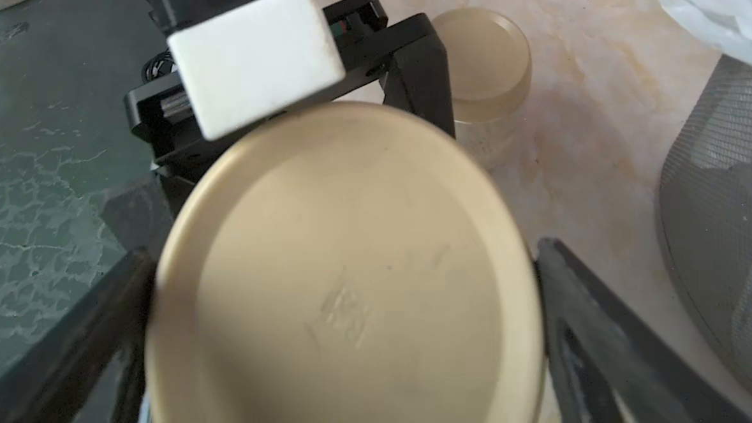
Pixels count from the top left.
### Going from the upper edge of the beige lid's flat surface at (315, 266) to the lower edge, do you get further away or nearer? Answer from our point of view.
further away

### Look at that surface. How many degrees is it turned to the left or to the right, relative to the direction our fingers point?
2 degrees to the right

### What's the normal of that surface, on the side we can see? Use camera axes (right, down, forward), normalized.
x=0.09, y=0.11, z=-0.99

